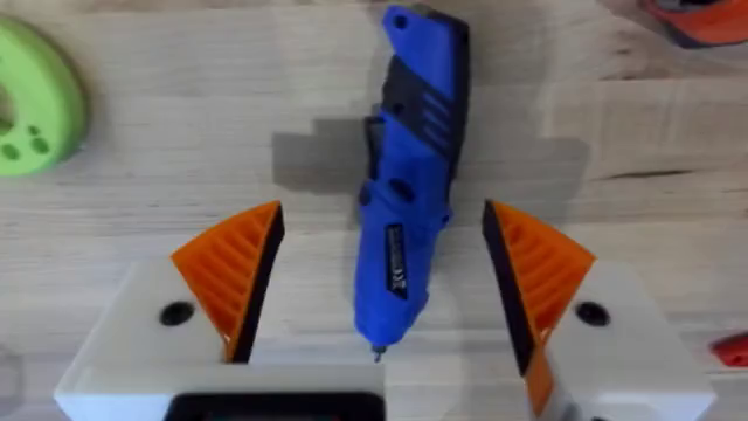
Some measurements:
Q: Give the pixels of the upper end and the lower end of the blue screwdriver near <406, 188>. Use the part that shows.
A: <438, 8> and <376, 361>
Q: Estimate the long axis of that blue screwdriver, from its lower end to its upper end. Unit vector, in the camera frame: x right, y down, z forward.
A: (0.14, -0.92, -0.37)
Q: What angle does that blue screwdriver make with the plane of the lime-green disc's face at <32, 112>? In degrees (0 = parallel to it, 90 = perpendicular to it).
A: 3 degrees
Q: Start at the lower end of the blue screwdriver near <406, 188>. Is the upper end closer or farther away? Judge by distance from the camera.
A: Closer
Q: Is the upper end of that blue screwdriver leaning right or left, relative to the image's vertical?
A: Right
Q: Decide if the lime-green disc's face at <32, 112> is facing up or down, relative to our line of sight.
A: Down
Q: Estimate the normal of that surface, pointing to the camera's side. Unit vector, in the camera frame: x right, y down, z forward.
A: (-0.04, 0.43, -0.90)
